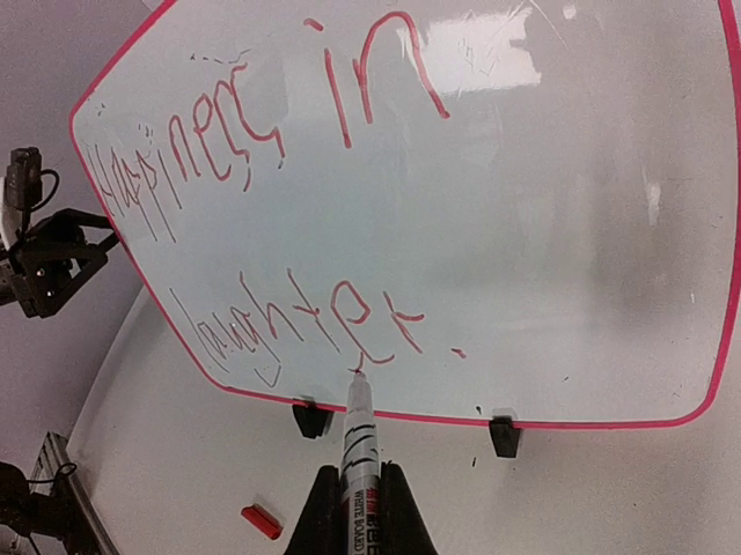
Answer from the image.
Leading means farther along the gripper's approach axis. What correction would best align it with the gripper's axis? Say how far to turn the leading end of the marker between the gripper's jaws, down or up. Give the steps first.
Ends: upper [360, 371]; lower [359, 554]
Axis, lower to upper (right, down, forward): x=-0.02, y=-0.20, z=0.98
Fingers: x=-0.02, y=-0.44, z=0.90
Result: turn it up by 15°
